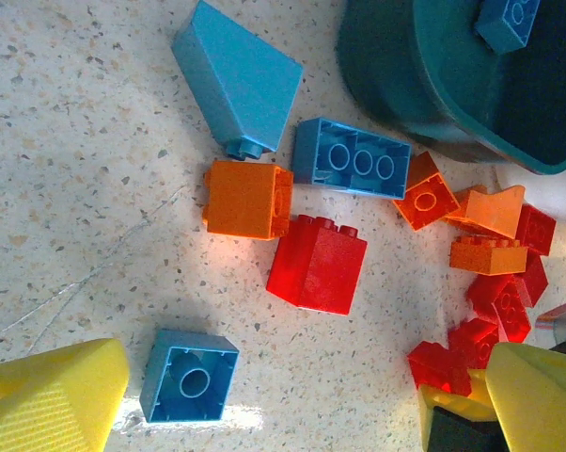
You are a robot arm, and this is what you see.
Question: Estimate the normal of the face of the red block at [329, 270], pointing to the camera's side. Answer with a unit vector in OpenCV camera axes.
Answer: [0.48, 0.09, -0.87]

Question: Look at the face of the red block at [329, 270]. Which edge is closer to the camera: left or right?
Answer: left

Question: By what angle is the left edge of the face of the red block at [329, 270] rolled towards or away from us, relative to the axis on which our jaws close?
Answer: 33° towards

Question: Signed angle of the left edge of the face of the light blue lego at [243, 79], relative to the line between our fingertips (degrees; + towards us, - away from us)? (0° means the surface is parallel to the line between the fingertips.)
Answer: 32

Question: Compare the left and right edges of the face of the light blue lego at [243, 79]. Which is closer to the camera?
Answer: left

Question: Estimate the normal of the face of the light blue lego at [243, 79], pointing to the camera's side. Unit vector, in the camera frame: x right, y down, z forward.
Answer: [0.48, 0.12, -0.87]

